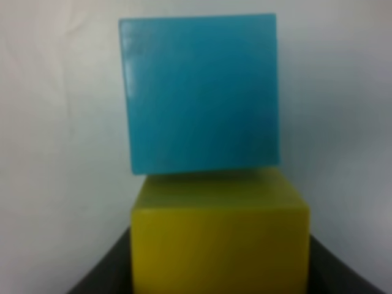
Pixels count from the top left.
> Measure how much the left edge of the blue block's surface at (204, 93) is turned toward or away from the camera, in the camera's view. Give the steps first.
Normal (right, down, forward): [0.07, 0.16, -0.98]
Result: 6 degrees toward.
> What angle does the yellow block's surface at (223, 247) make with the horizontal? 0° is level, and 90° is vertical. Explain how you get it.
Normal (right, down, forward): [0.03, 0.16, -0.99]
Up: [0.10, 0.15, -0.98]
Result: 4 degrees.
